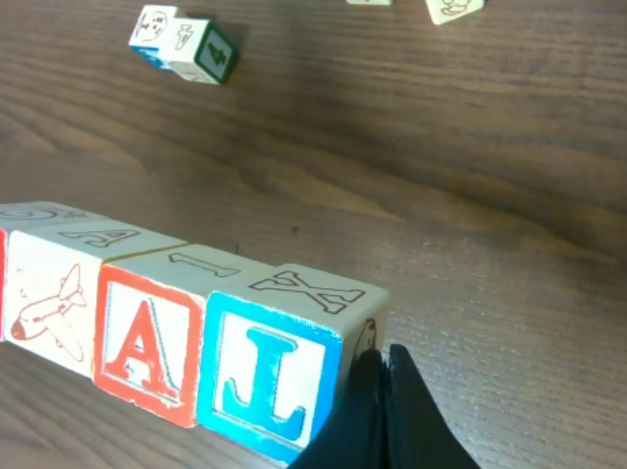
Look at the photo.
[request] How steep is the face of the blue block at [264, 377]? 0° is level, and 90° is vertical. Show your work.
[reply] Normal (right, down, forward): x=-0.41, y=0.08, z=-0.91
Up: x=-0.42, y=-0.21, z=-0.88
Result: 16°
